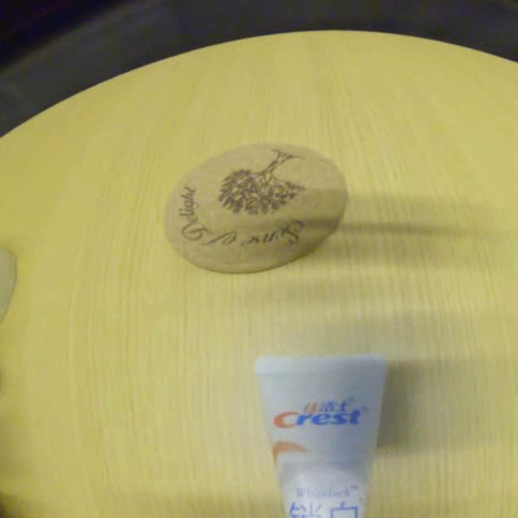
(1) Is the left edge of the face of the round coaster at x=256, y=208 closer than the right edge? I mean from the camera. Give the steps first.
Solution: Normal (right, down, forward): x=-0.24, y=-0.47, z=-0.85
Result: Nope
